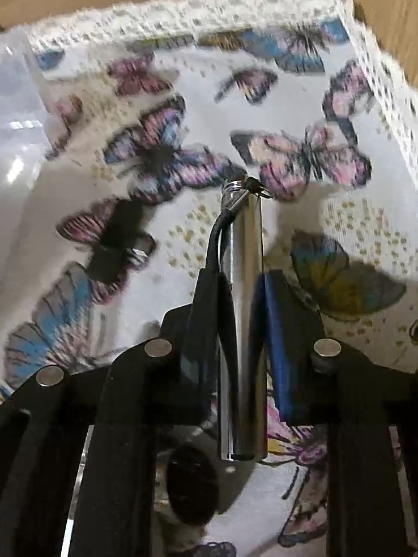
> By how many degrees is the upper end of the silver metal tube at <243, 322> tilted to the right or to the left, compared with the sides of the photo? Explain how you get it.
Ends: upper <244, 181>; lower <241, 460>
Result: 1 degree to the right
